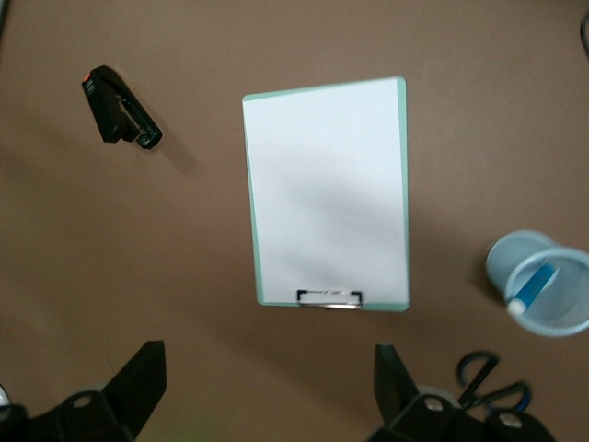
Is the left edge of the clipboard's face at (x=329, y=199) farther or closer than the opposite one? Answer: Farther.
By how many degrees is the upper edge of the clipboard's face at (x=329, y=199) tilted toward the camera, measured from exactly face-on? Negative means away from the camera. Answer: 5
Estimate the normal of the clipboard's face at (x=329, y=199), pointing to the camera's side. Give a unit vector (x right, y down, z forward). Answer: x=-0.27, y=0.15, z=-0.95
